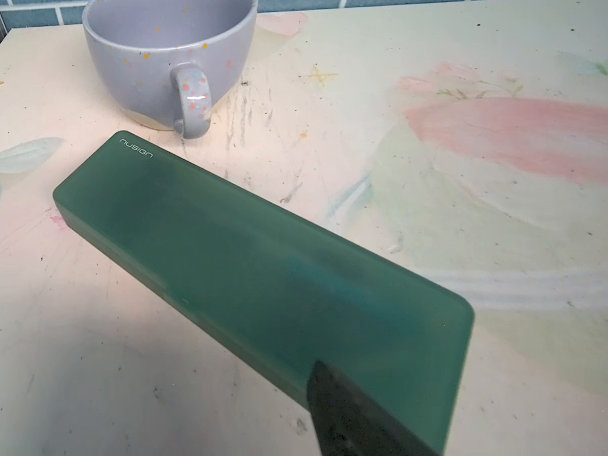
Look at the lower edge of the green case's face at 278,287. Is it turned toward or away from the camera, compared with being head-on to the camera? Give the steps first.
Normal (right, down, forward): x=0.24, y=-0.53, z=-0.81
Result: toward
